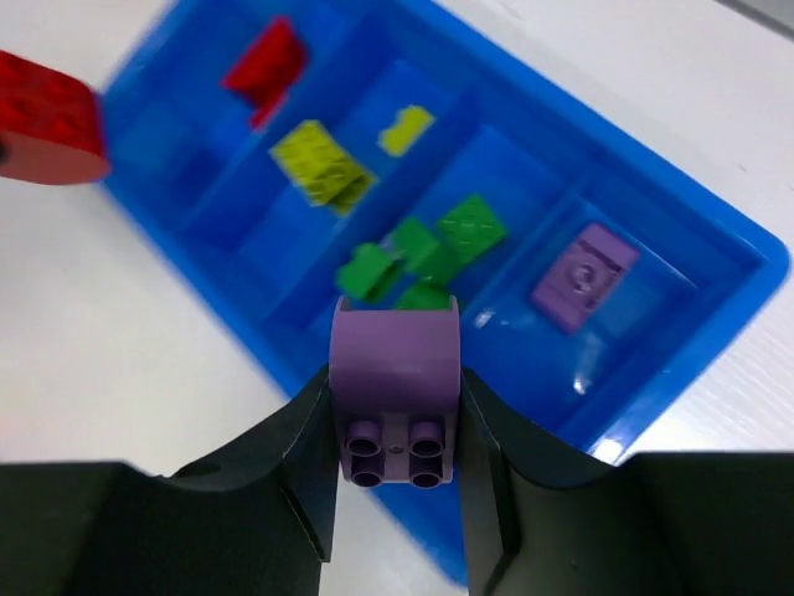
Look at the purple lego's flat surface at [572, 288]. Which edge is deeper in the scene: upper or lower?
Upper.

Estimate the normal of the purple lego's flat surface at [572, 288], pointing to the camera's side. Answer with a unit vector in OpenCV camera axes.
(-0.34, -0.22, -0.92)

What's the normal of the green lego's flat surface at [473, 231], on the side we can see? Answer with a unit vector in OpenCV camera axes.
(-0.25, -0.12, -0.96)

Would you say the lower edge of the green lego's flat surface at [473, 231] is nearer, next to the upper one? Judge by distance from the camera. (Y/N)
Y

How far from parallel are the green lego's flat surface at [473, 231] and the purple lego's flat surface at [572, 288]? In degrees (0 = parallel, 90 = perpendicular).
8 degrees.

